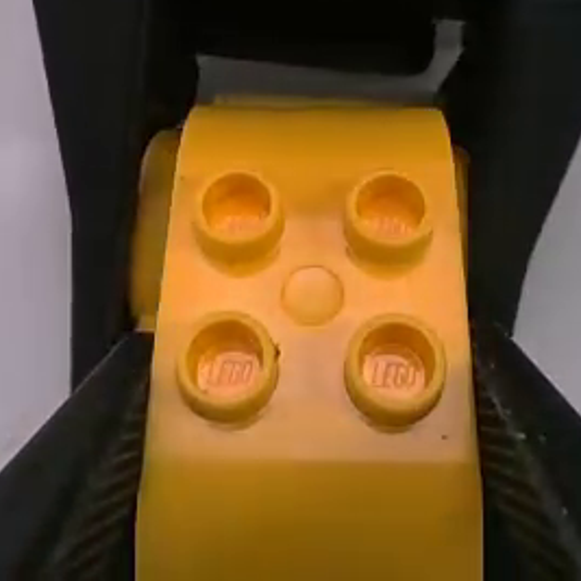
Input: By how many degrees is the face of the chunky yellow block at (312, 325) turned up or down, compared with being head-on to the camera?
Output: up by 18°
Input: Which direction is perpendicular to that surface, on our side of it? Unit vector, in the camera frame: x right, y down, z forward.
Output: [-0.01, -0.35, -0.94]
